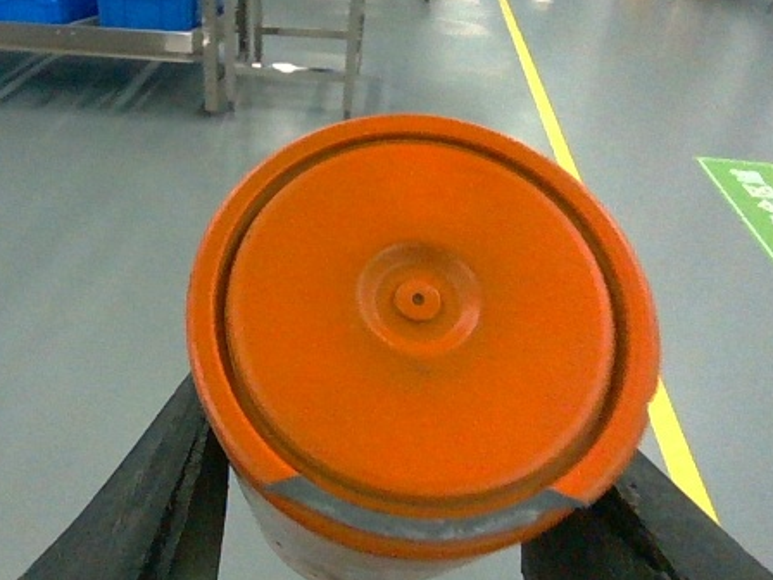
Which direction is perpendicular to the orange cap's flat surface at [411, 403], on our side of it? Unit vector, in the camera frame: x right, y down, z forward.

x=0.08, y=-0.18, z=-0.98

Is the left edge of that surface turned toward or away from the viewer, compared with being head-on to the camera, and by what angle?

Toward by 7 degrees

